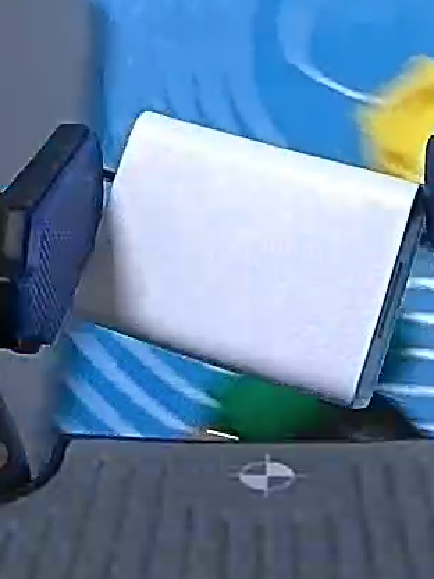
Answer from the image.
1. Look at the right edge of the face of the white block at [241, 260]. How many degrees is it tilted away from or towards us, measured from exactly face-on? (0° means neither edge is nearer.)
Towards by 12°.
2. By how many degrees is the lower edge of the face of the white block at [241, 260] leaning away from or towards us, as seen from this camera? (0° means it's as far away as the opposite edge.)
Away by 1°.
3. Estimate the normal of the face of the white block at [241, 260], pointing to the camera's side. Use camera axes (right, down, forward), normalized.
x=-0.24, y=0.04, z=-0.97
